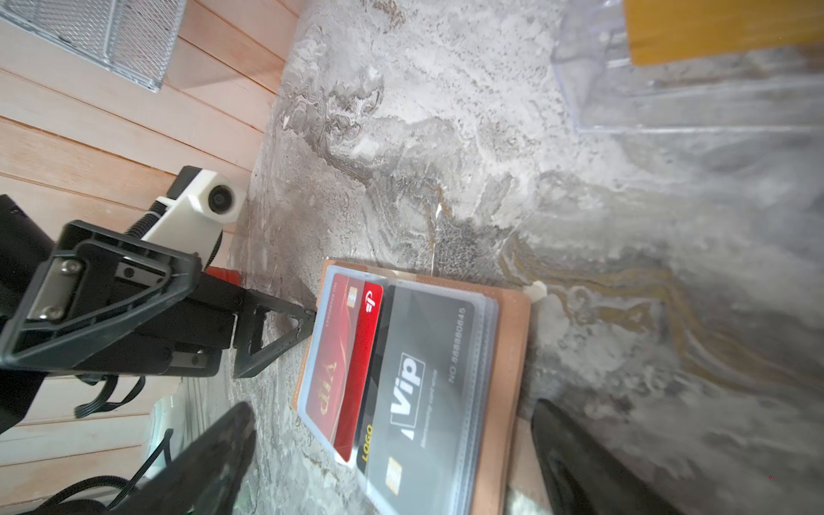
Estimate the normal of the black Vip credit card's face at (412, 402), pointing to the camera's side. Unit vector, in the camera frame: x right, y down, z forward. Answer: x=-0.69, y=-0.20, z=-0.70
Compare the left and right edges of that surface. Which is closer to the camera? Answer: right
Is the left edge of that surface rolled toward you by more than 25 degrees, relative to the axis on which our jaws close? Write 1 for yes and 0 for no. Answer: 0
